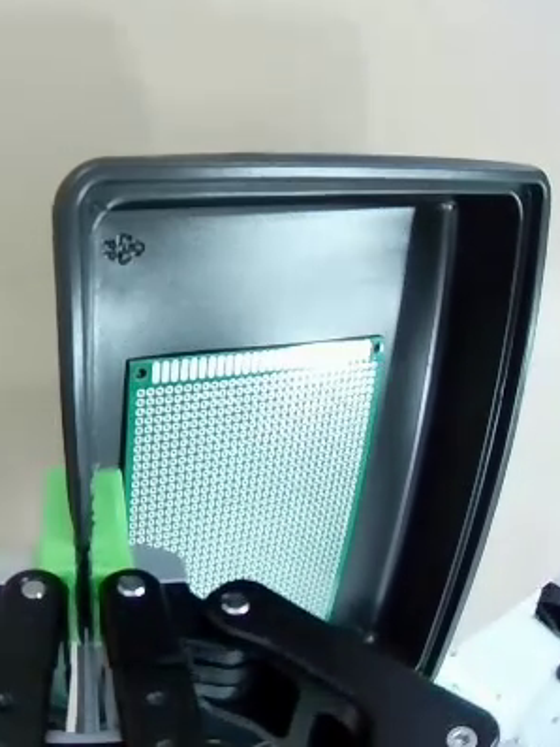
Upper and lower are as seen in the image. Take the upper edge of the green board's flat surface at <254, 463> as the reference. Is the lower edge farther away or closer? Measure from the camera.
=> Farther away
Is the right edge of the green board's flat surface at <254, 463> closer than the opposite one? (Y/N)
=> N
